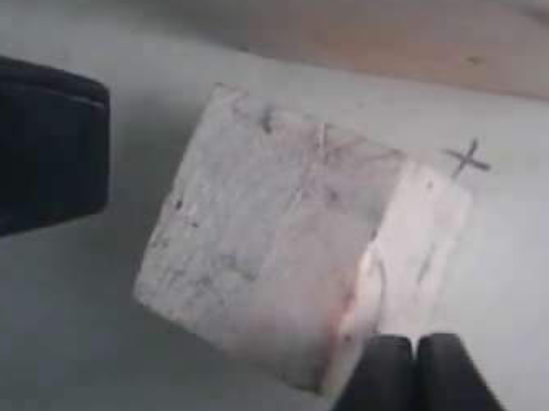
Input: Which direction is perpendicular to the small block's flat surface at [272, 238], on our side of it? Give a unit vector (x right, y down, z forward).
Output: (-0.50, -0.11, -0.86)
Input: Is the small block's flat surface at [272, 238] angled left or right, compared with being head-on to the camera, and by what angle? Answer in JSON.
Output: {"direction": "left", "degrees": 30}
